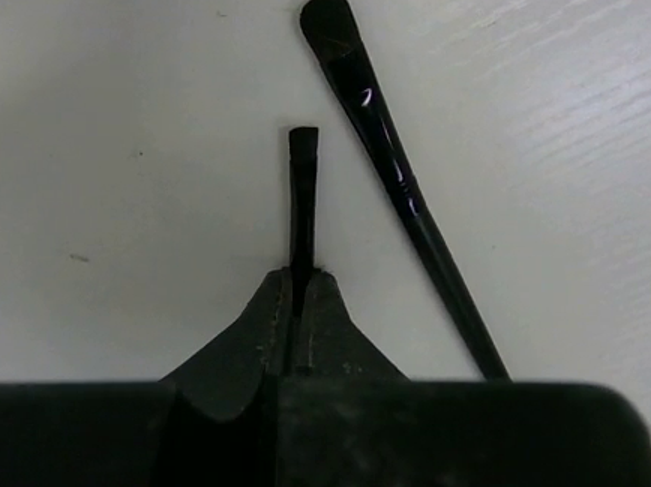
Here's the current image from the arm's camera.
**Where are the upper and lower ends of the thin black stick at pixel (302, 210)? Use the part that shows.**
(303, 126) and (301, 294)

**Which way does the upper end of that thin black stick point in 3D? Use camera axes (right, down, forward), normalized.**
x=0.03, y=-0.86, z=-0.52

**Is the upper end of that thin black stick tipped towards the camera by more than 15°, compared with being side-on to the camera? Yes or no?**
yes

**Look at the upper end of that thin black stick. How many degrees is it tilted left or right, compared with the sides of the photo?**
1° right

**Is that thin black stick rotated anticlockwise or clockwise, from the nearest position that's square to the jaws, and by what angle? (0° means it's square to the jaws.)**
3° clockwise

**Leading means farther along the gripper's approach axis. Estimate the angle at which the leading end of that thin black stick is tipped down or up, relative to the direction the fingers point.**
68° up

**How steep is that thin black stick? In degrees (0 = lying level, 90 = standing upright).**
1°

